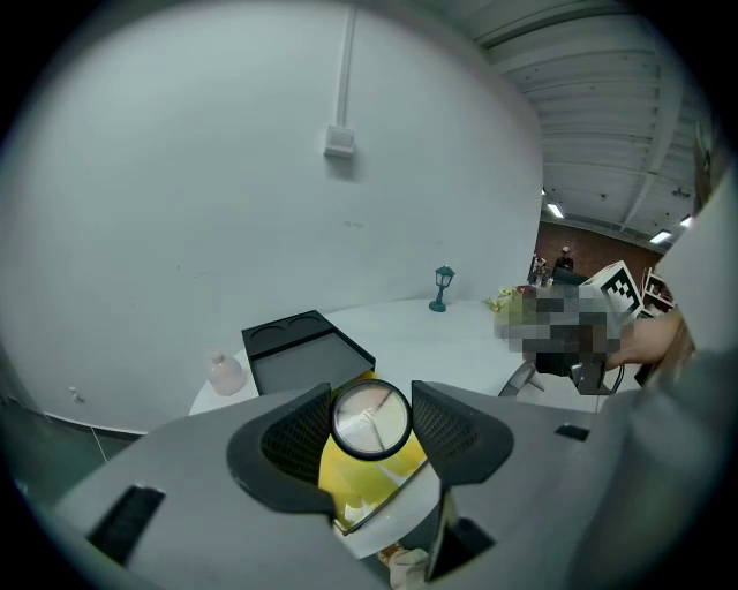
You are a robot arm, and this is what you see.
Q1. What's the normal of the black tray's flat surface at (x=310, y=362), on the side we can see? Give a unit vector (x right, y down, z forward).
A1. (0.06, -0.92, -0.39)

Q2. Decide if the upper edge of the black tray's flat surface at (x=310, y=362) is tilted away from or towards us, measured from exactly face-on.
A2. Away.

